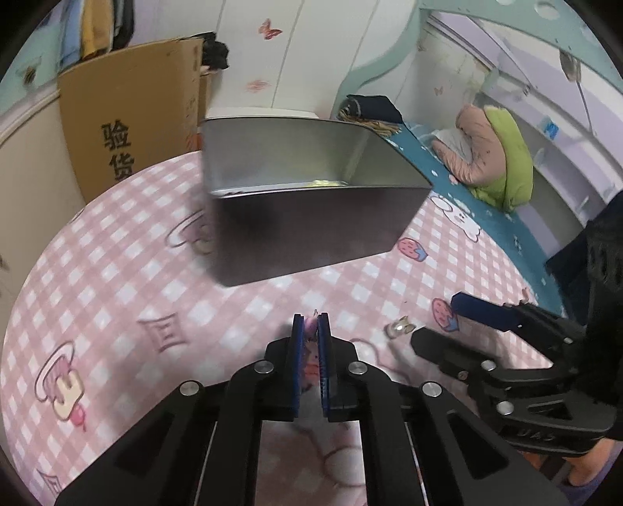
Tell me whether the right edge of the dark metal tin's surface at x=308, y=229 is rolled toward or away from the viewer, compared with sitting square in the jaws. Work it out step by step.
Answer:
Normal (right, down, forward): [0.39, 0.76, -0.51]
Line between the fingertips: [1.00, 0.01, 0.01]
Result: Away from the viewer.
